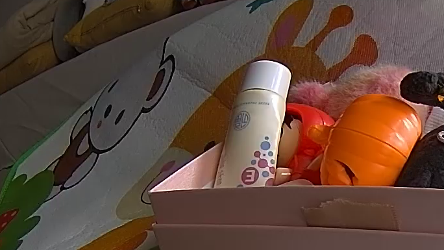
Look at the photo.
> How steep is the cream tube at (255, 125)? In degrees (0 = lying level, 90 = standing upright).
48 degrees
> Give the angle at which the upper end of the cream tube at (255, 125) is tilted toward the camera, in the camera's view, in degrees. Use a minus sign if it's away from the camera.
-24
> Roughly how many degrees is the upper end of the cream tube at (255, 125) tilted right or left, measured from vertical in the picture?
right by 11 degrees
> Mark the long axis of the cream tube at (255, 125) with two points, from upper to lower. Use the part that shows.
(270, 60) and (244, 190)
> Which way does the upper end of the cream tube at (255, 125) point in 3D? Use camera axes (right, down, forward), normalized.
x=0.16, y=-0.91, z=0.39
